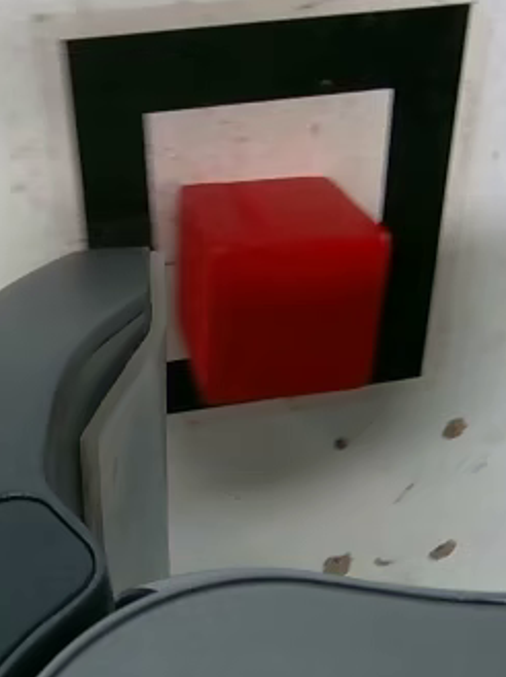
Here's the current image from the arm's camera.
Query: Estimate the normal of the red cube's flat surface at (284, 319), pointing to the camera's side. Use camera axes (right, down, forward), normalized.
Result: [0.24, 0.49, -0.84]
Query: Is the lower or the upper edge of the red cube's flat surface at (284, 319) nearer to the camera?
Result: the upper edge
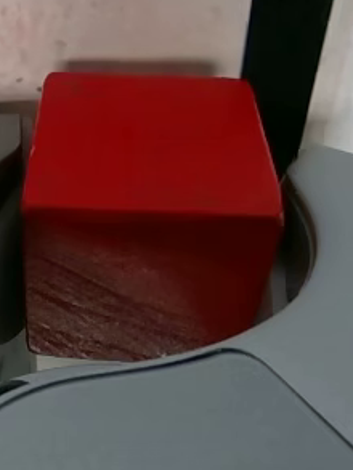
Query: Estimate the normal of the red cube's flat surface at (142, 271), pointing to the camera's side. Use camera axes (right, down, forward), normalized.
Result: [0.06, 0.60, -0.80]
